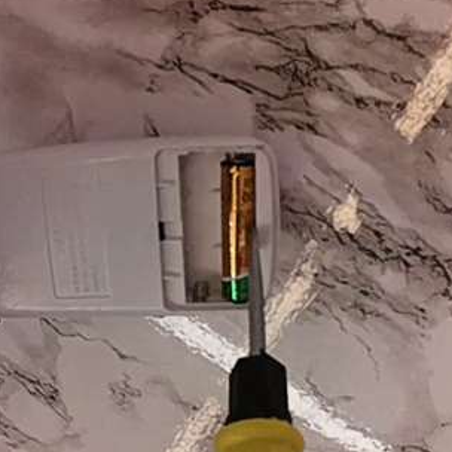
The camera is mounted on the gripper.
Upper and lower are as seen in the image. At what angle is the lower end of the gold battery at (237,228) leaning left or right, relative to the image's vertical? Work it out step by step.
Ends: lower (234,302); upper (240,153)
Result: left by 2°
